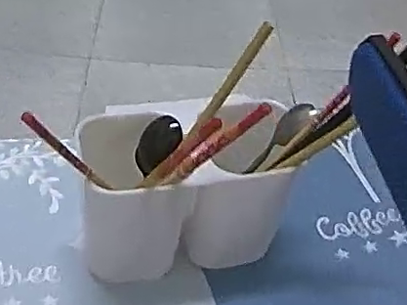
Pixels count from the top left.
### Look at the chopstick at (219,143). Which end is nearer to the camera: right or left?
Right.

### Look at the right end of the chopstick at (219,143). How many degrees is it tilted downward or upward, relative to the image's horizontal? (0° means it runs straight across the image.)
Up by 37°.

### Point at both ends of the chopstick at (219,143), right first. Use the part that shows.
(269,103) and (167,182)

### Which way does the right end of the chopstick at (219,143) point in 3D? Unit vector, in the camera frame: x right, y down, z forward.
x=0.54, y=-0.42, z=-0.73

